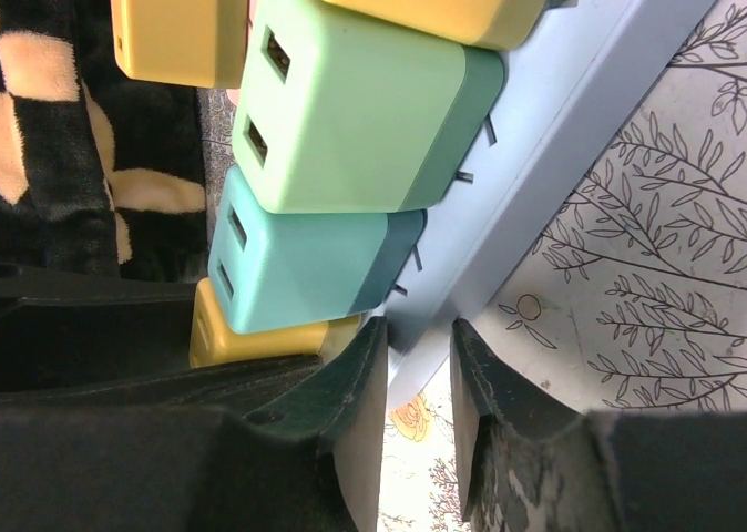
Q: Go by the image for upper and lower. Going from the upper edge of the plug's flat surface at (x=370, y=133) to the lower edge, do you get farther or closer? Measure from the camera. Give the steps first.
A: Normal (right, down, forward): [0.44, 0.70, -0.56]
Result: farther
